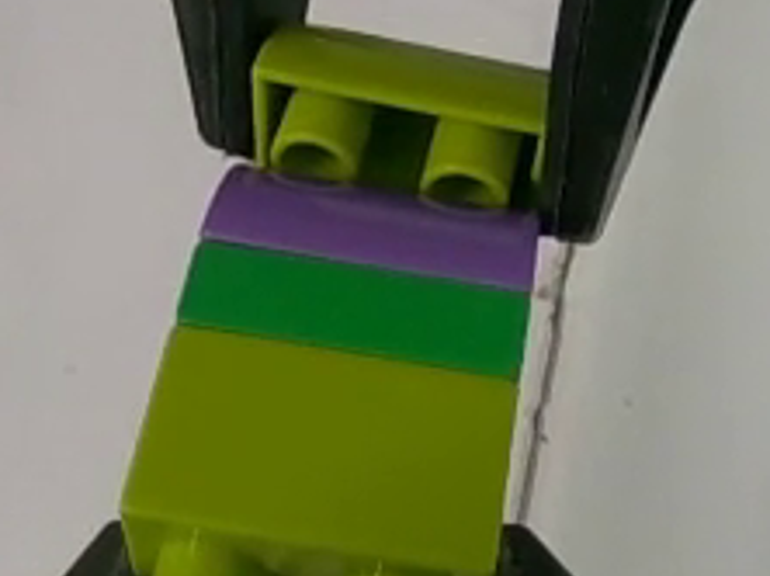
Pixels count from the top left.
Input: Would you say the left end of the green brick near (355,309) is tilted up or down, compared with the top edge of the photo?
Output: Up
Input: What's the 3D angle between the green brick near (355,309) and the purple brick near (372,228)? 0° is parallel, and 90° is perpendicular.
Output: 2 deg
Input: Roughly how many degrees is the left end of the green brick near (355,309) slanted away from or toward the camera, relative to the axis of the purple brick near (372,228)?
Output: Away by 1 deg
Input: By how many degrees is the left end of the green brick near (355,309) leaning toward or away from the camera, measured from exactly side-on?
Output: Away by 5 deg
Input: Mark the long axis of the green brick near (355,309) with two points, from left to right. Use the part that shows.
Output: (184,280) and (526,339)
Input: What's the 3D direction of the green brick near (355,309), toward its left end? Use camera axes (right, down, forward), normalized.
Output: x=-0.98, y=-0.17, z=0.06
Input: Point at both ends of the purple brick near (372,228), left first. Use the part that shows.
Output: (207,202) and (537,255)
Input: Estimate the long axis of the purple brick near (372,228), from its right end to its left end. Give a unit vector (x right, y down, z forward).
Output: x=-0.99, y=-0.16, z=0.04
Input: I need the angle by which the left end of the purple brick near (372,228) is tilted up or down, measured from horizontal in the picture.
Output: Up by 9 deg
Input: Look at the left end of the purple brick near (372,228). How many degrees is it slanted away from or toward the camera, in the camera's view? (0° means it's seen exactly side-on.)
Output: Away by 3 deg
